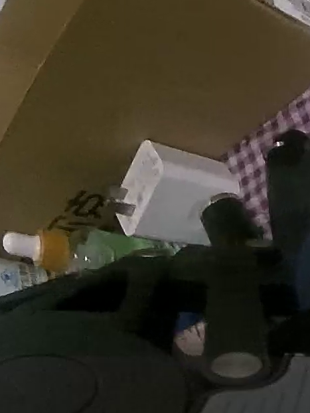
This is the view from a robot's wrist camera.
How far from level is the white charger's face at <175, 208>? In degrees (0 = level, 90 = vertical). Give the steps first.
Normal (right, down, forward): (0.30, 0.60, -0.74)
Up: (-0.86, -0.17, -0.48)
Result: 90°.
